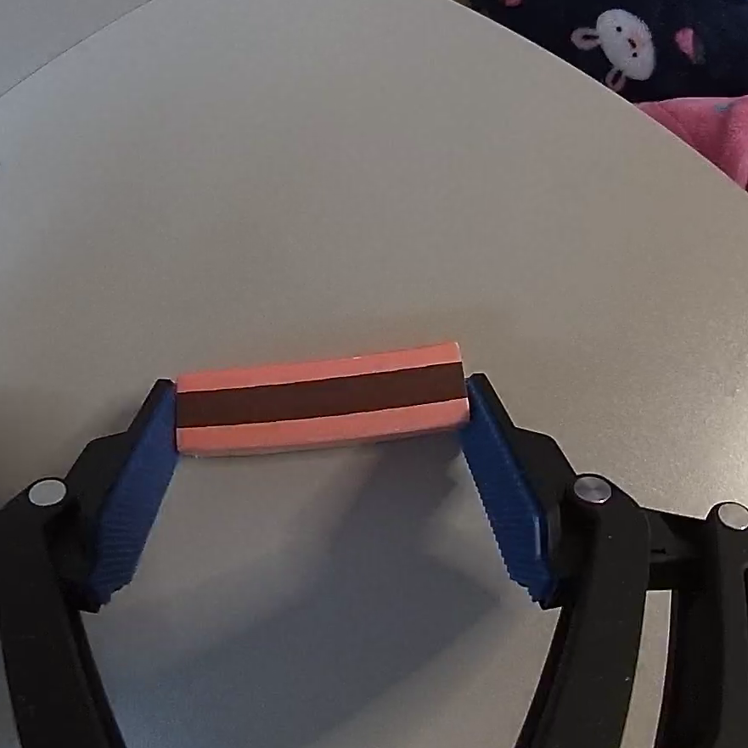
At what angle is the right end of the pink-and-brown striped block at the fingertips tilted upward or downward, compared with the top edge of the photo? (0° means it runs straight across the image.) 8 degrees up
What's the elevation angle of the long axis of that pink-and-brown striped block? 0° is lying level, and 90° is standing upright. 1 degree
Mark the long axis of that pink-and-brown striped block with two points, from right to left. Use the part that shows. (465, 380) and (174, 422)
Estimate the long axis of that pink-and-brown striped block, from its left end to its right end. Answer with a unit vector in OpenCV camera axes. [0.99, -0.16, -0.01]
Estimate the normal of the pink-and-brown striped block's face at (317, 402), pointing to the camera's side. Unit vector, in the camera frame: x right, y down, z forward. [-0.05, -0.26, -0.96]
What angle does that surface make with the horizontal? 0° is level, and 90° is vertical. 3 degrees
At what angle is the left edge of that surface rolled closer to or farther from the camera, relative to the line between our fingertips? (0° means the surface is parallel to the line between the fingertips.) 8 degrees farther
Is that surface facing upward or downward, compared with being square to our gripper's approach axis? Up
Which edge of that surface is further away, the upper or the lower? Upper
